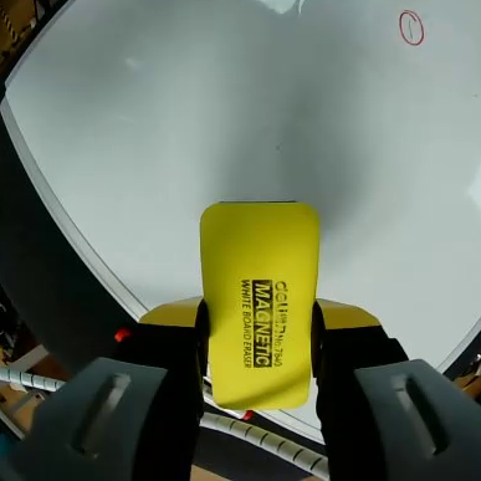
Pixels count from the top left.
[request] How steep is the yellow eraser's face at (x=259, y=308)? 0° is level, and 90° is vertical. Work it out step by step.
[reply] Normal (right, down, forward): x=-0.09, y=0.16, z=-0.98
Up: x=-0.10, y=0.18, z=-0.98
Result: 2 deg
